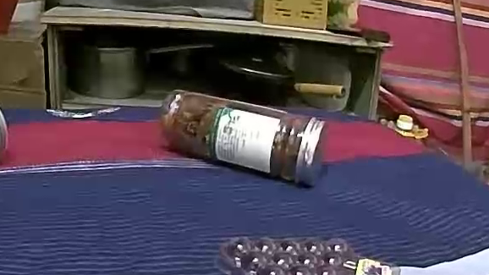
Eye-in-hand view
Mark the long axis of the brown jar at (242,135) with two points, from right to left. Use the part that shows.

(322,156) and (160,115)

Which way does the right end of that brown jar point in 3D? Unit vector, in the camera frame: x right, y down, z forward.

x=0.91, y=0.22, z=-0.35

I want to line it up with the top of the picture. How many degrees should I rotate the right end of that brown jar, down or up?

Turn it 14 deg up

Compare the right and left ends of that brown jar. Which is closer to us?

Right

